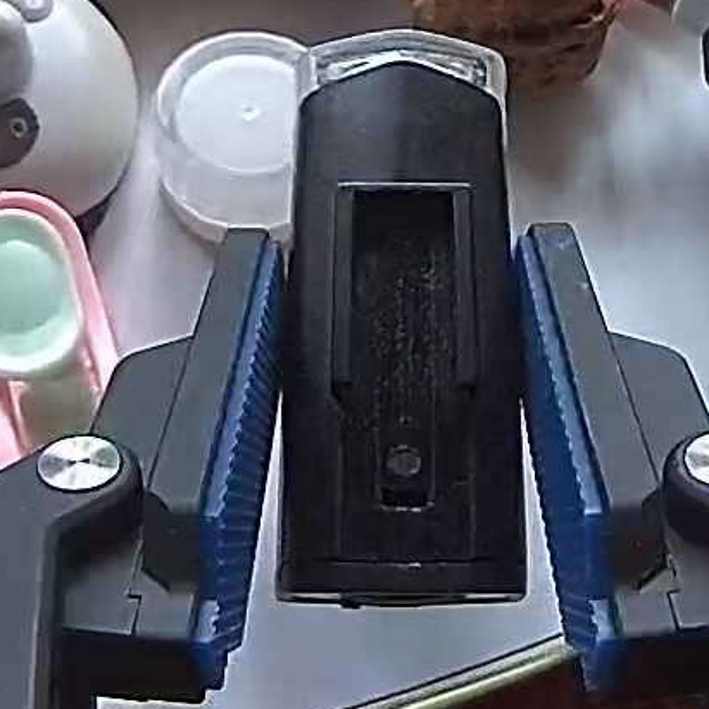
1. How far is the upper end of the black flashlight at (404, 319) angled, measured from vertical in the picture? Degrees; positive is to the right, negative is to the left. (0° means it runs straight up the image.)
-2
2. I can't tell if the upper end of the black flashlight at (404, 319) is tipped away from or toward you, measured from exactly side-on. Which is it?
away
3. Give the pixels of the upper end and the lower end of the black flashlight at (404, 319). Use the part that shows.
(392, 30) and (416, 605)
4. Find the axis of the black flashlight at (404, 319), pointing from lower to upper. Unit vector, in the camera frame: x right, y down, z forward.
x=-0.02, y=-0.97, z=0.25
